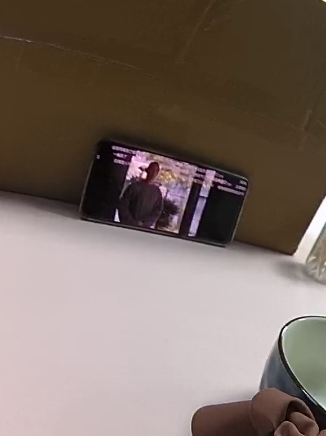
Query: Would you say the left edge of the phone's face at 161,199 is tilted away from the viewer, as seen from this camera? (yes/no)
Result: No.
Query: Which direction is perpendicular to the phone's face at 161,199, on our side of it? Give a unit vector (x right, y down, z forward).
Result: [0.25, 0.18, -0.95]
